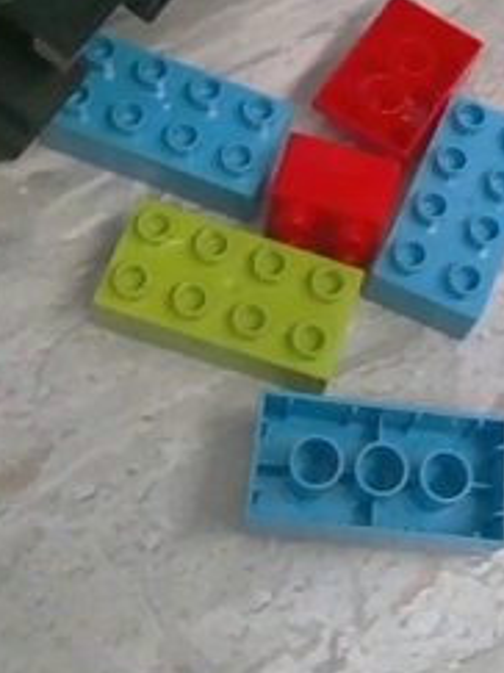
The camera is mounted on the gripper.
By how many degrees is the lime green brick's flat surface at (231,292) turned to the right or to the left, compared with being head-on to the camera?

right by 2°

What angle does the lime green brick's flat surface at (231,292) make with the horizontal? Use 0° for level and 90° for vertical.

0°

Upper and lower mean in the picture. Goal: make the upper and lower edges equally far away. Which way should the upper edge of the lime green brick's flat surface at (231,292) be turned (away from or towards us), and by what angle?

turn it towards us by 20°

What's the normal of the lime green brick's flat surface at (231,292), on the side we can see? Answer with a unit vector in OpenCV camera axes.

[0.05, -0.30, -0.95]

